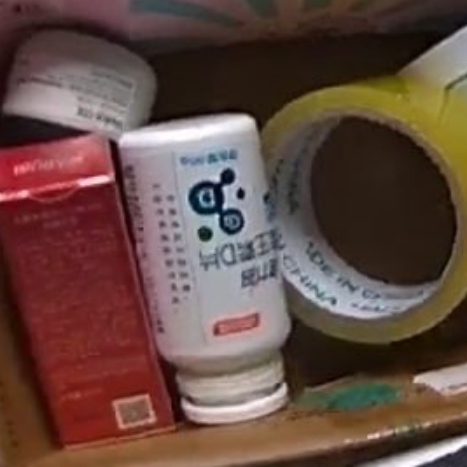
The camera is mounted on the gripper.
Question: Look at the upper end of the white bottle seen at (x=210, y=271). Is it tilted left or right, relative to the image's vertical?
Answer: left

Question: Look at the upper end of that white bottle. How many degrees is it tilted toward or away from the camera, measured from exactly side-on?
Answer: 14 deg toward the camera

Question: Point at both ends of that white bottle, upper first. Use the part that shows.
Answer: (x=186, y=117) and (x=236, y=424)

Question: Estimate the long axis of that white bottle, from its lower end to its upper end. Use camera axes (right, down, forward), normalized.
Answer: (-0.14, -0.97, -0.21)

